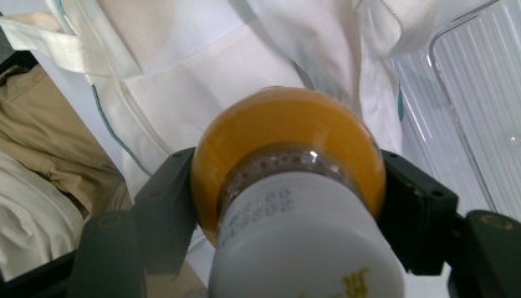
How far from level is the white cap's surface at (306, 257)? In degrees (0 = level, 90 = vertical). 7 degrees.
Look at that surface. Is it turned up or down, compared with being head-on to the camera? Down.
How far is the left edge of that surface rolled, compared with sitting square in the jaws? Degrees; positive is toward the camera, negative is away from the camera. -2
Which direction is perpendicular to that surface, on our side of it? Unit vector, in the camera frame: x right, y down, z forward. [-0.02, 0.11, -0.99]
